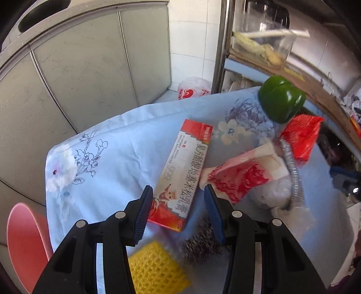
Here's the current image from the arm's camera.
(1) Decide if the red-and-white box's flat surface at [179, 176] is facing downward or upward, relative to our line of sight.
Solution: up
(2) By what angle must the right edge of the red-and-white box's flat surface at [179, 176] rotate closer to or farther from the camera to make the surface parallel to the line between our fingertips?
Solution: turn it 1 deg closer to the camera
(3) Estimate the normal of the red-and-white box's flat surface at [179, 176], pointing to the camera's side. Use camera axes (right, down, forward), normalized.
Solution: x=0.04, y=-0.55, z=-0.83
